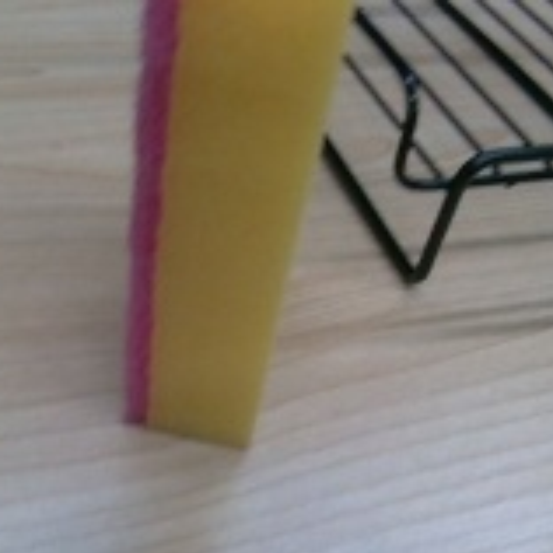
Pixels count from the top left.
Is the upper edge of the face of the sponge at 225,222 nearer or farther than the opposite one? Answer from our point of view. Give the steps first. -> Normal (right, down, forward): x=-0.09, y=0.62, z=-0.78
Result: nearer
